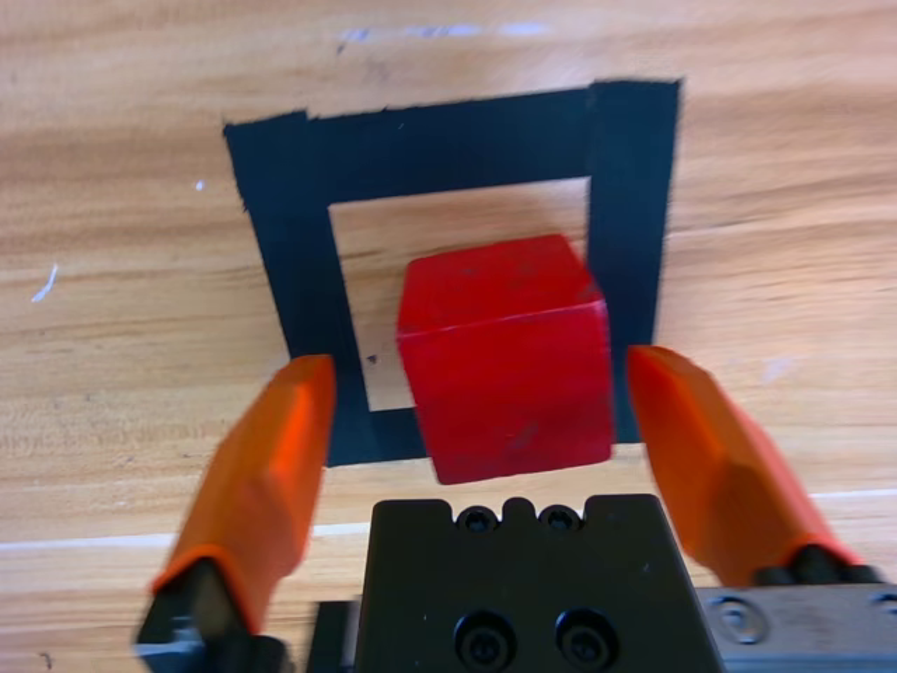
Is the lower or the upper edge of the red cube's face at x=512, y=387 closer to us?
The upper edge
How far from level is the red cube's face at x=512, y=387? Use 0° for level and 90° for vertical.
3°
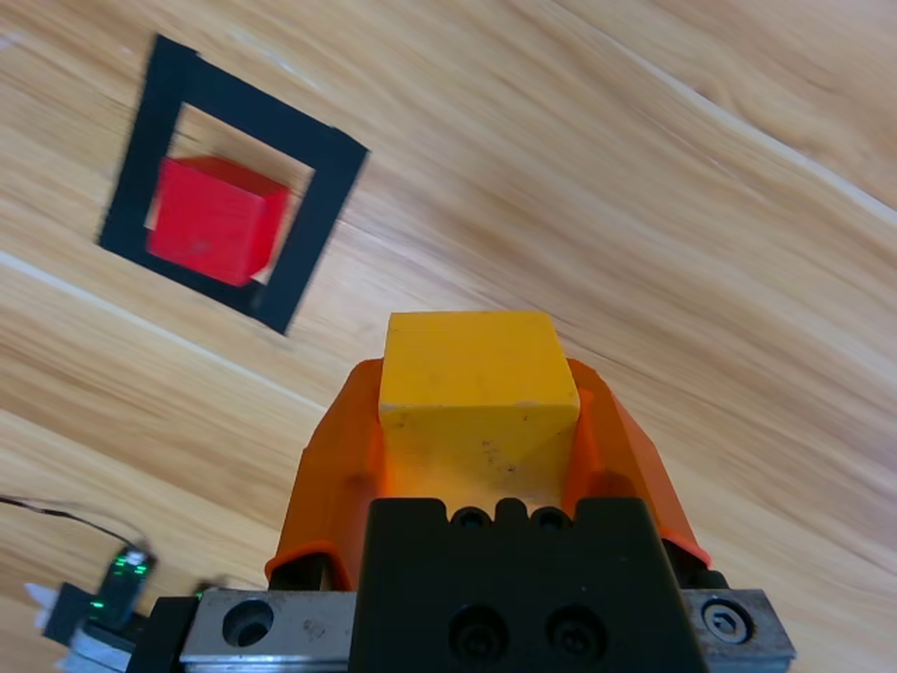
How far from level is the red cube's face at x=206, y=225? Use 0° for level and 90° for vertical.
1°
